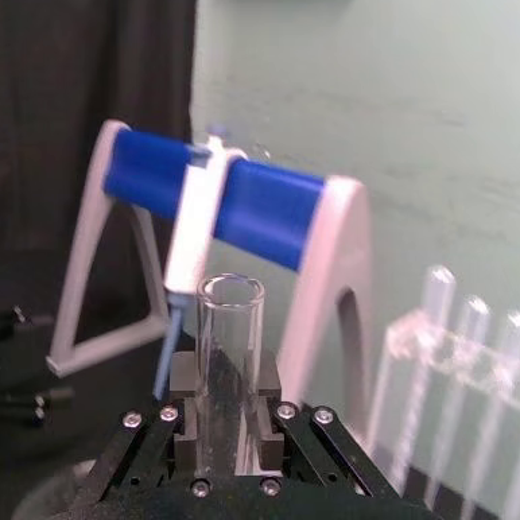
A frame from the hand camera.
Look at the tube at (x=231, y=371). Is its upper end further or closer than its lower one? closer
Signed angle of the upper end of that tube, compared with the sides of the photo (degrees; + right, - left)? 3
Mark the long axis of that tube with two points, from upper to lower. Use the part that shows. (x=236, y=274) and (x=226, y=478)
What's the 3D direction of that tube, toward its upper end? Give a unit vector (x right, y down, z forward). [0.06, -0.96, -0.26]
